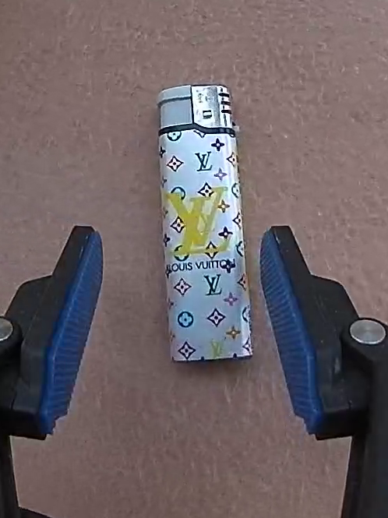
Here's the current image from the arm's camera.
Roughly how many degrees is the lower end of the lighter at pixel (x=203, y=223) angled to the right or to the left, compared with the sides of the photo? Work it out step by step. Ends: lower (x=210, y=360); upper (x=195, y=85)
Result: 3 deg to the right
